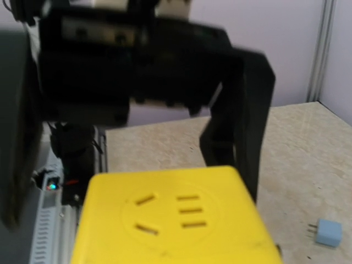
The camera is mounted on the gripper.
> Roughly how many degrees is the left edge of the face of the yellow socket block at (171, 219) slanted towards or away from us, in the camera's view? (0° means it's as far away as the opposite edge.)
towards by 1 degree
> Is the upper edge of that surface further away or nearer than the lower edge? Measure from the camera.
further away
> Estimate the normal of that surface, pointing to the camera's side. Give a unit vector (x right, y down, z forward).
x=0.02, y=-0.89, z=-0.45
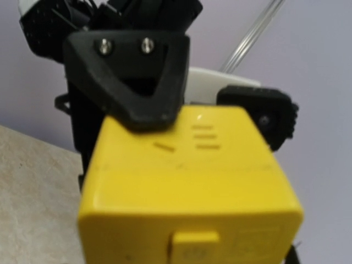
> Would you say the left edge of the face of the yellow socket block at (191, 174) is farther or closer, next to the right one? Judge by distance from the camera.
closer
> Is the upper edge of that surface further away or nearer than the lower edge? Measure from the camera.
further away
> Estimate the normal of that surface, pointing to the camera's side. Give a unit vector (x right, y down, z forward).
x=0.10, y=-0.83, z=-0.55
